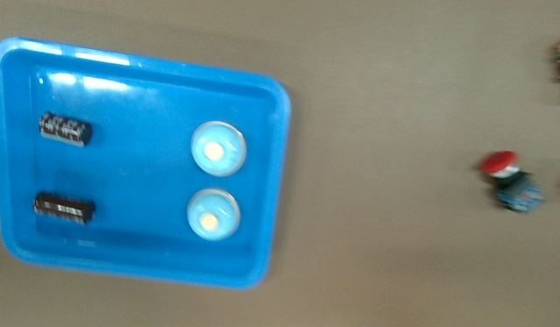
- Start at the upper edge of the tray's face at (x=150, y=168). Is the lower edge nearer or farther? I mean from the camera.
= farther
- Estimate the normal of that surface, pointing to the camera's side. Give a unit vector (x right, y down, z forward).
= [0.03, 0.12, -0.99]
